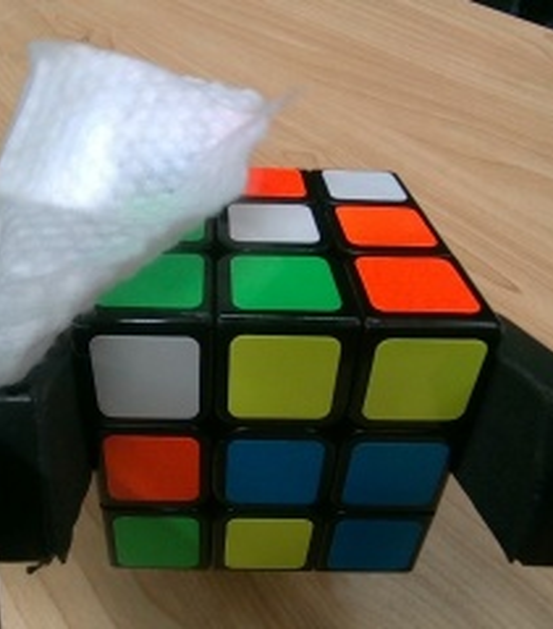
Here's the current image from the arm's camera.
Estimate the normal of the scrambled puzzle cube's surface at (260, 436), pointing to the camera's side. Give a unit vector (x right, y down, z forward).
x=0.09, y=0.51, z=-0.86
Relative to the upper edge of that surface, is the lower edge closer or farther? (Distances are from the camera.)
Farther
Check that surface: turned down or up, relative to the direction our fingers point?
Down
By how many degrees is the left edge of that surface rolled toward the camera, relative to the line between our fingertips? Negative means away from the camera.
-1
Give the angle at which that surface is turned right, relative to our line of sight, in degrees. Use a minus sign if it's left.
5
